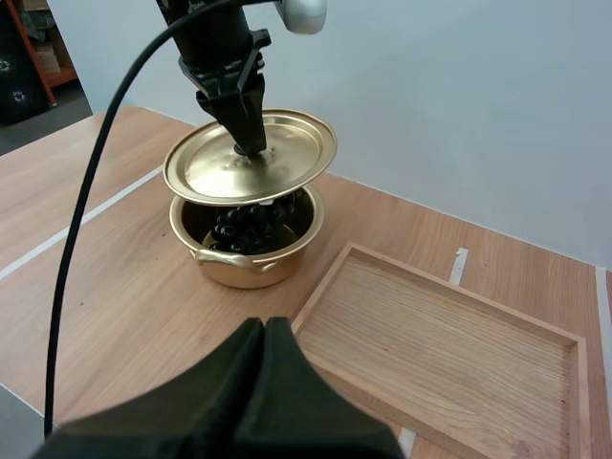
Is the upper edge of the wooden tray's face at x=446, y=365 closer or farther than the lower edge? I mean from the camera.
Farther.

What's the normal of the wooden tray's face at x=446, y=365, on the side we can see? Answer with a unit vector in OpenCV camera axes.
(0.06, -0.73, -0.69)

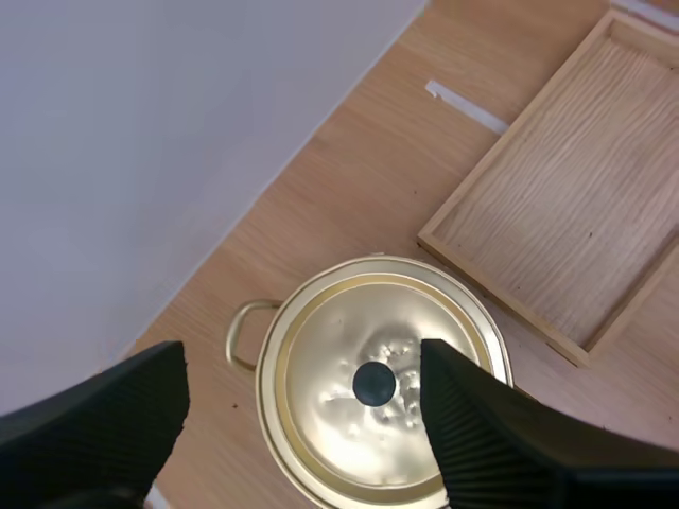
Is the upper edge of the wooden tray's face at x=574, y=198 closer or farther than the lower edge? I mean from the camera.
Farther.

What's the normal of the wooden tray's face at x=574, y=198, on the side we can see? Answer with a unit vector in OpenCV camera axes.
(-0.20, -0.22, -0.95)

